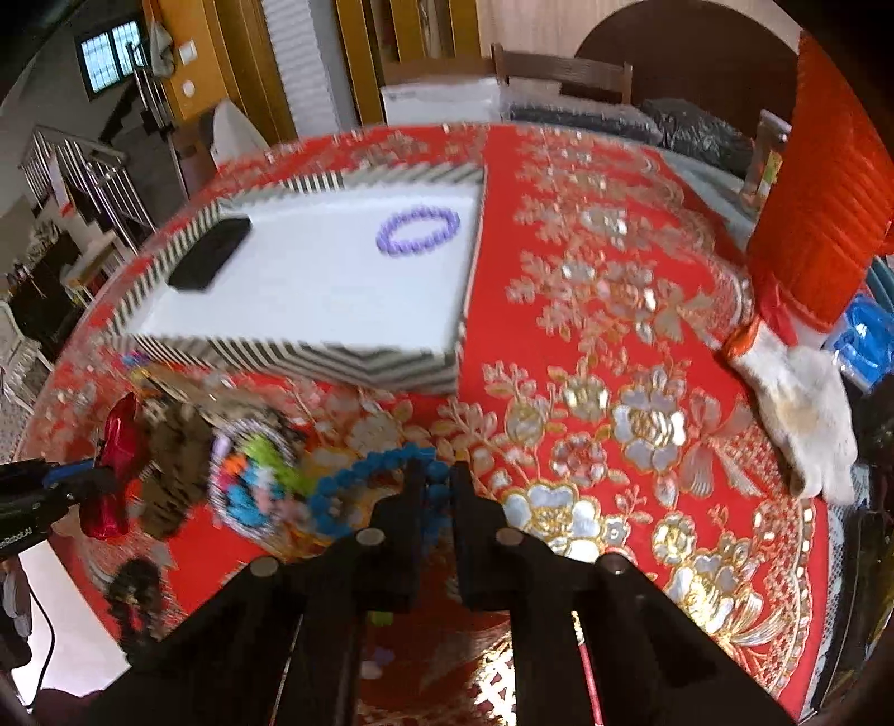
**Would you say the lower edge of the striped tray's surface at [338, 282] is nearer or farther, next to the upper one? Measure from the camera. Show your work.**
Normal (right, down, forward): x=-0.07, y=-0.58, z=-0.81
Result: Nearer

